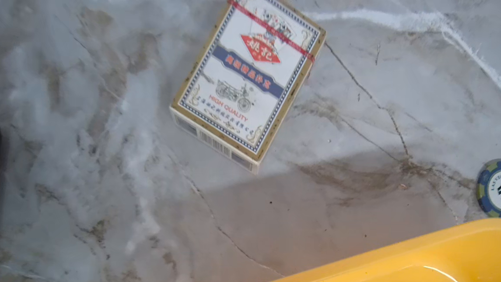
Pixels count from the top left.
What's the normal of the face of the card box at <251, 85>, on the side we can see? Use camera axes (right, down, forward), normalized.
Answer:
[0.02, -0.36, -0.93]
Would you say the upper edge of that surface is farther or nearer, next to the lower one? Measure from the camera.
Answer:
Farther
